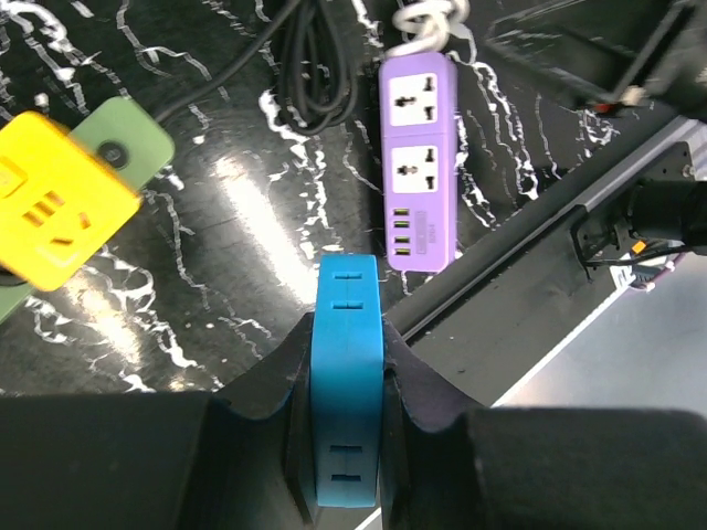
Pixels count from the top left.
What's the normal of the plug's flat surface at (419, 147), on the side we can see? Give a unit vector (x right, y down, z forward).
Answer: (-0.20, 0.20, -0.96)
